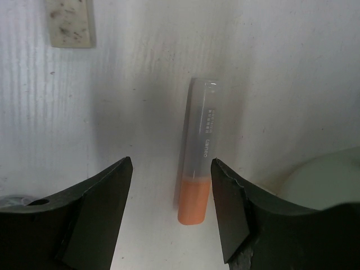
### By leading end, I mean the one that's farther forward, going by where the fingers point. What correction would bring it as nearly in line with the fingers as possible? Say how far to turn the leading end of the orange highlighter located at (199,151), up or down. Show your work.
Ends: upper (206,79); lower (191,225)
Axis, lower to upper (right, down, forward): (0.09, -0.99, -0.11)
Fingers: (0.01, -0.77, 0.64)
Result: turn it 46° down

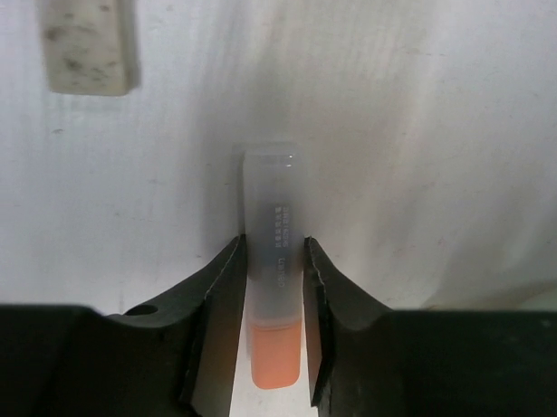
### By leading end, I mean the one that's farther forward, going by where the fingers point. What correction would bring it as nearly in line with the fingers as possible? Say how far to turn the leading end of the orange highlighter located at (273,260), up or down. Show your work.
Ends: upper (274,143); lower (273,388)
Axis, lower to upper (right, down, forward): (0.01, -0.94, -0.35)
Fingers: (0.03, -0.78, 0.62)
Result: turn it 59° down

